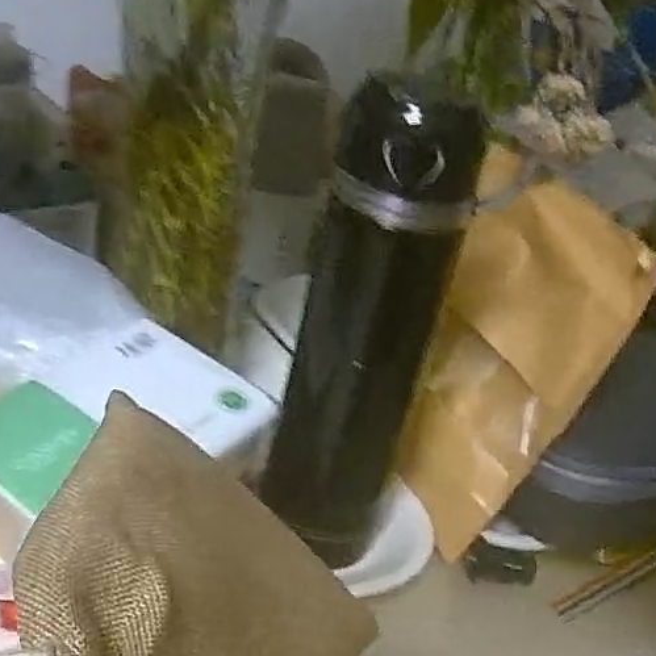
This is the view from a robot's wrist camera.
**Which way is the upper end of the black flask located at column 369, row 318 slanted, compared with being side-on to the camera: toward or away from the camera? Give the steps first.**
Ends: upper column 432, row 77; lower column 297, row 557
Axis, lower to upper (right, down, forward): x=0.23, y=-0.86, z=-0.45
Result: toward

